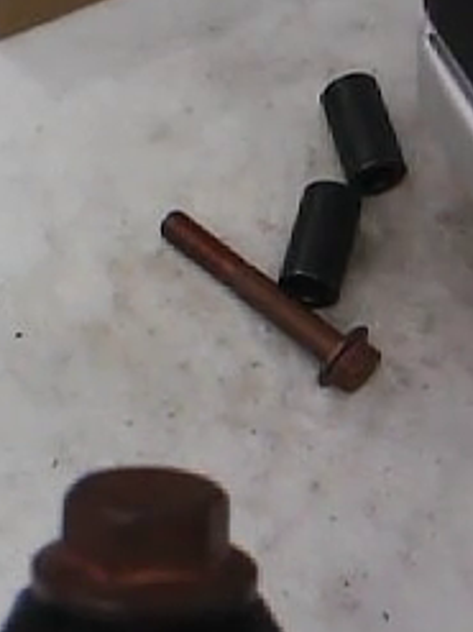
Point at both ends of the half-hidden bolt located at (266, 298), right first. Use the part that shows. (370, 379) and (165, 218)
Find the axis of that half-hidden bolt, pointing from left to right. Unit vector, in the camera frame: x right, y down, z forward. [0.73, 0.59, -0.34]
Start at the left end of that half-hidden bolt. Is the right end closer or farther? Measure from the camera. closer
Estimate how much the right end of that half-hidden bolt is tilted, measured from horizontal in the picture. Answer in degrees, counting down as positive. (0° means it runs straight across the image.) 38
